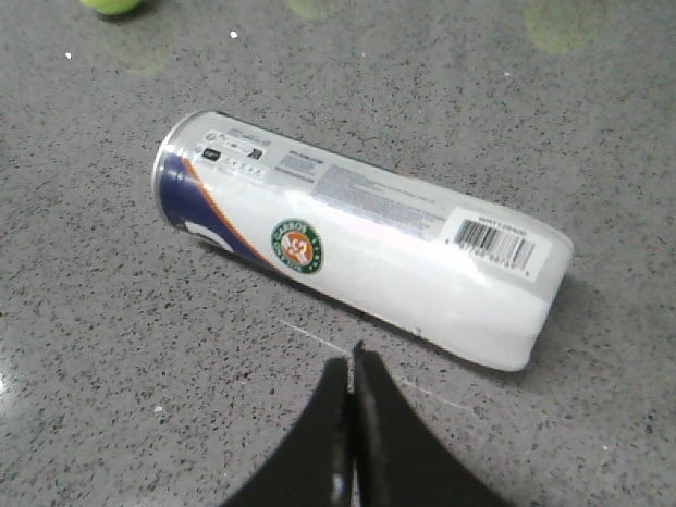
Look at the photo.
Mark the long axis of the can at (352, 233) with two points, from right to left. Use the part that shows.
(548, 315) and (158, 152)

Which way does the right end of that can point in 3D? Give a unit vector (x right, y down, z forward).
[0.86, 0.38, -0.33]

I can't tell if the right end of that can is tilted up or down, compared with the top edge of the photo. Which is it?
Down.

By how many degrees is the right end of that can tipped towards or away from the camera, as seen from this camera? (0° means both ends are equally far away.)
Towards the camera by 22°.

